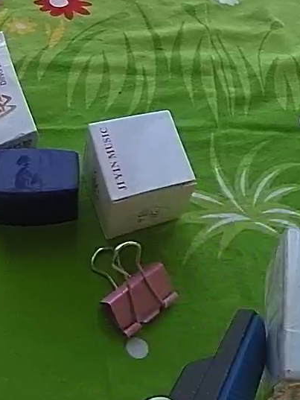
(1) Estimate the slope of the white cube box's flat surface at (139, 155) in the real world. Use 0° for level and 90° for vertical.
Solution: 1°
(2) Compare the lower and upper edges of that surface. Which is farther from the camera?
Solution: upper
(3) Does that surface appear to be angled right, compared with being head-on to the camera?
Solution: yes
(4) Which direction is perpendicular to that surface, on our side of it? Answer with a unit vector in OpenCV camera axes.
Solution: x=0.16, y=-0.46, z=-0.87
